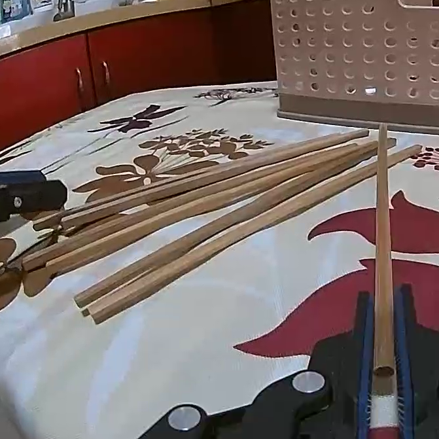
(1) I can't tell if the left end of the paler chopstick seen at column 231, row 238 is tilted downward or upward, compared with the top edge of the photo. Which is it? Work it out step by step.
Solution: Ends: left column 90, row 315; right column 376, row 164
Result: down
